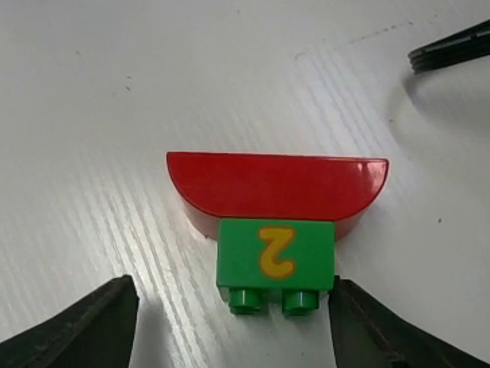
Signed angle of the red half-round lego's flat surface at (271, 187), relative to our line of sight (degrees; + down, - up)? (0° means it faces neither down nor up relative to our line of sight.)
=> -18
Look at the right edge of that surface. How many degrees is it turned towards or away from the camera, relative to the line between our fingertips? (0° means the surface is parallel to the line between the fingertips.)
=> Towards by 1 deg.
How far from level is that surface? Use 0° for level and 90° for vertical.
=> 3 deg.
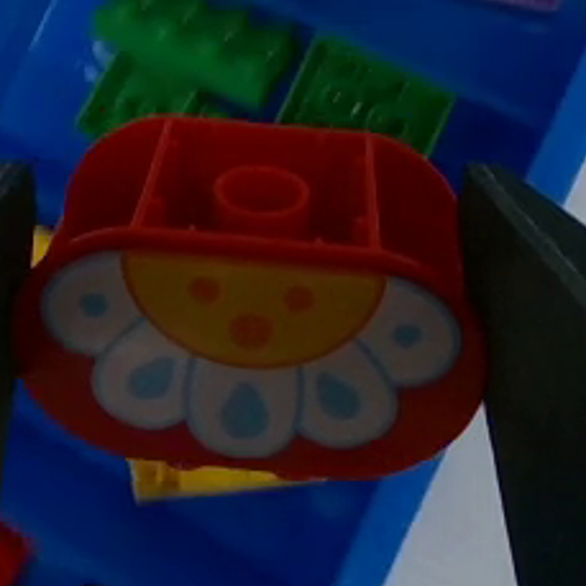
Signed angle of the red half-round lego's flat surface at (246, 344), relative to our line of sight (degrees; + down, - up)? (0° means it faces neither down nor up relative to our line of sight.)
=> 41
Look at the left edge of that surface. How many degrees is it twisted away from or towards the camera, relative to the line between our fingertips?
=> Away by 5 deg.
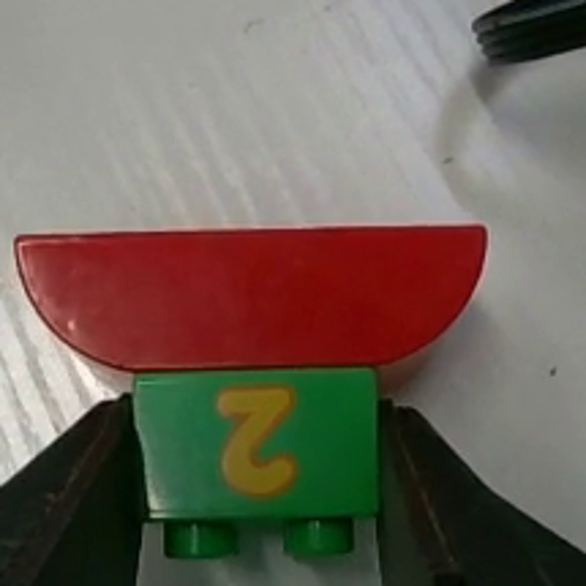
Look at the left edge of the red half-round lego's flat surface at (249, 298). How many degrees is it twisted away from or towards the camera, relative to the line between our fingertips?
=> Towards by 2 deg.
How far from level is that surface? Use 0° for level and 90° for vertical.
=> 8 deg.
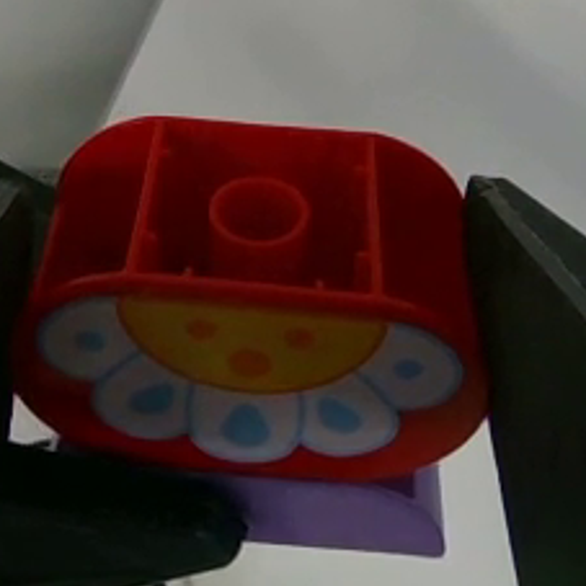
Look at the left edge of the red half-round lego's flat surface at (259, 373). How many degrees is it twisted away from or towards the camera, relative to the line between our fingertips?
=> Away by 4 deg.
